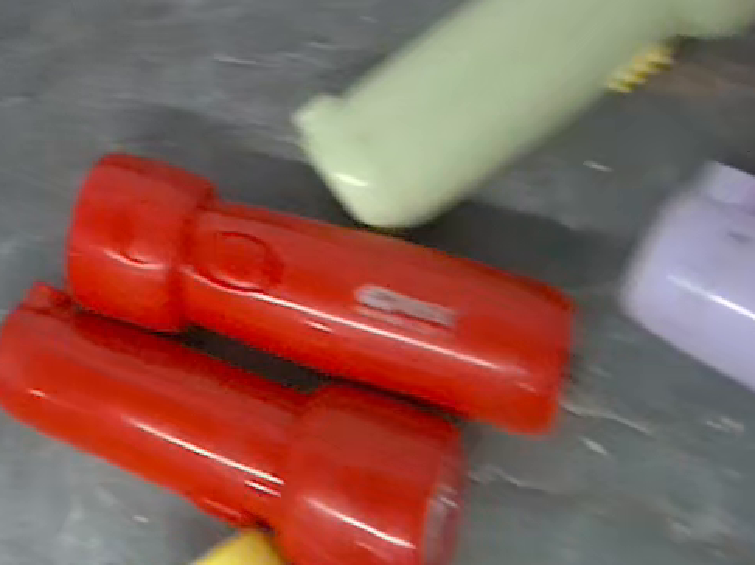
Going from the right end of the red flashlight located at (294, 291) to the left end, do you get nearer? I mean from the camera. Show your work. Ends: left (72, 218); right (564, 379)
Axis, right to left (right, down, forward): [-0.96, -0.26, 0.11]
Result: no
